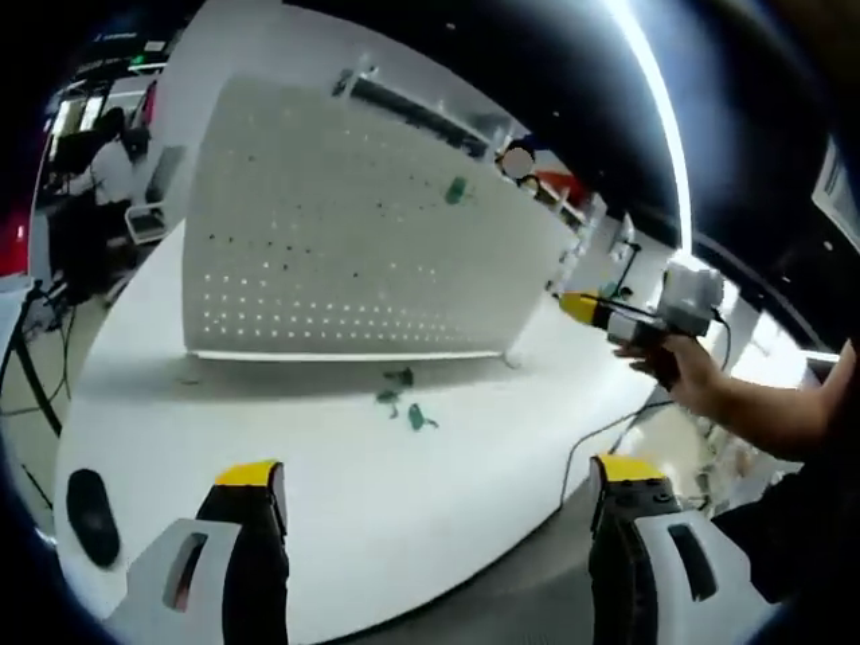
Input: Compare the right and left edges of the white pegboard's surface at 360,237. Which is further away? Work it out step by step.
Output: Normal (right, down, forward): x=0.50, y=0.55, z=-0.67
Result: Right
